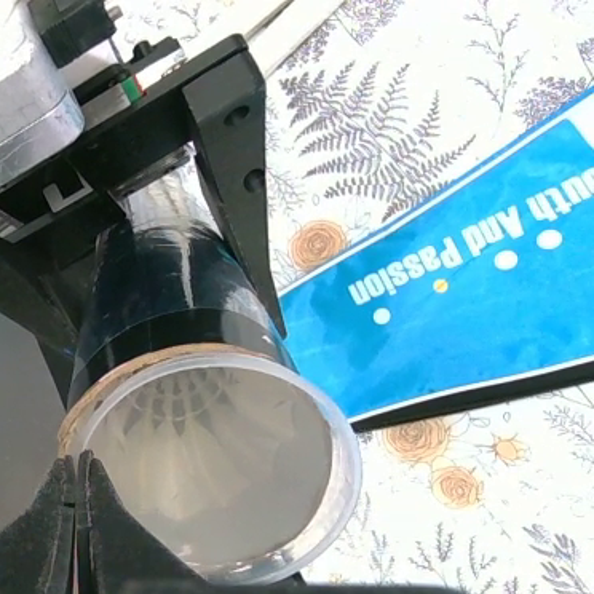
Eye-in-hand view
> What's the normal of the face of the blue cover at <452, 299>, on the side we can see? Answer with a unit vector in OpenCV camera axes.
x=-0.14, y=-0.24, z=-0.96
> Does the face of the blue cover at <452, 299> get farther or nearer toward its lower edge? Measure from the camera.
Nearer.
